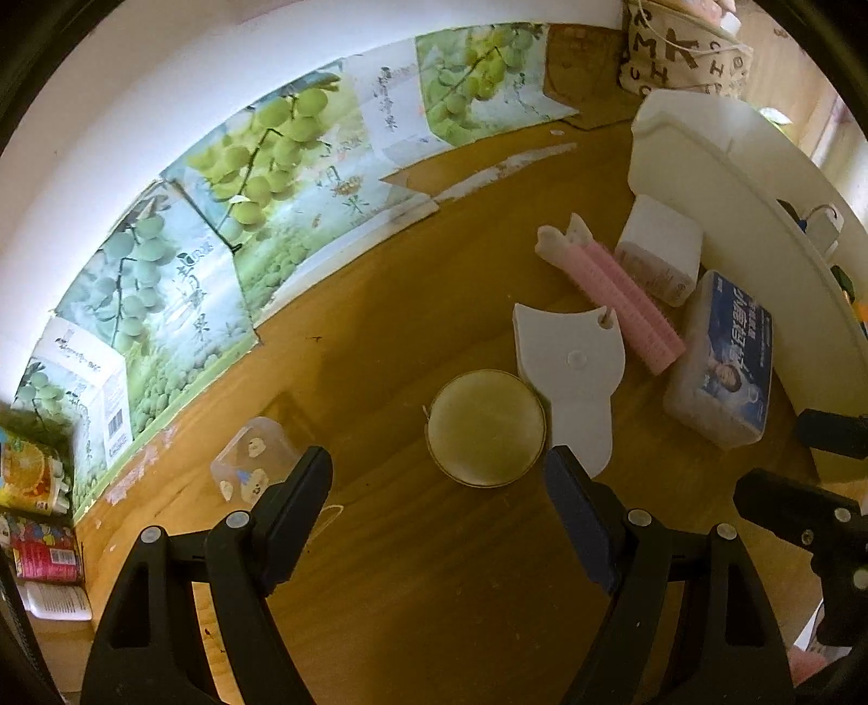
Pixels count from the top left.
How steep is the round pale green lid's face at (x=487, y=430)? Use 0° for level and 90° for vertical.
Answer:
5°.
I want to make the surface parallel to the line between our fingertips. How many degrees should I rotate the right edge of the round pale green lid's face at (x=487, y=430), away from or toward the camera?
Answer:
Turn it 11° away from the camera.
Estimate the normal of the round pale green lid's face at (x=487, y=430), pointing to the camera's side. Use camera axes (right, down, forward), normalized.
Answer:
(-0.18, -0.32, -0.93)
